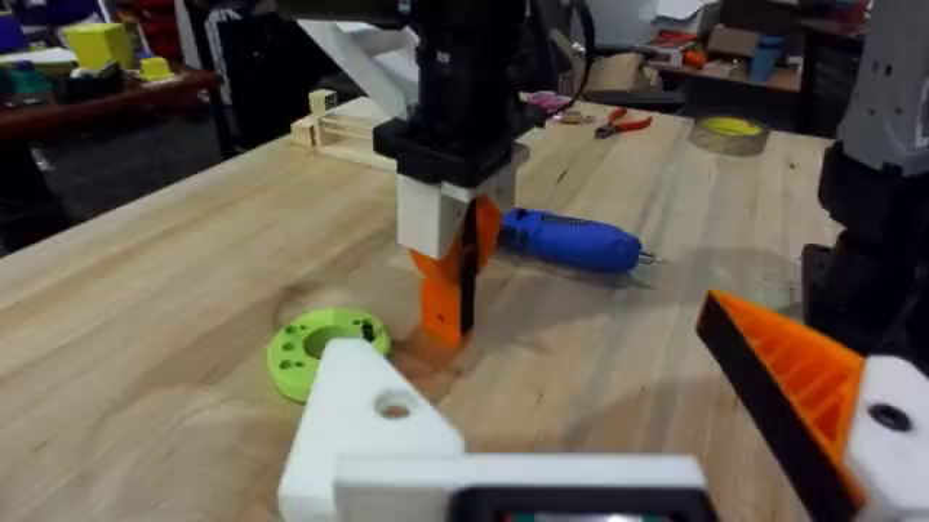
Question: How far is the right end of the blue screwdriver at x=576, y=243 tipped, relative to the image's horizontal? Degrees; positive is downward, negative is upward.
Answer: 12

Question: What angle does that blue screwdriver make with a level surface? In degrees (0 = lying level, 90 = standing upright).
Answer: 1°

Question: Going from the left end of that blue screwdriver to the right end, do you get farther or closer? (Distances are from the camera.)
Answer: Closer

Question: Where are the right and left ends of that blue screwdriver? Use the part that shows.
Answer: x=657, y=260 and x=501, y=227

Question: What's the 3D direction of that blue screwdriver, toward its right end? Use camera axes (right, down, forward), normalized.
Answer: x=0.91, y=0.22, z=-0.36

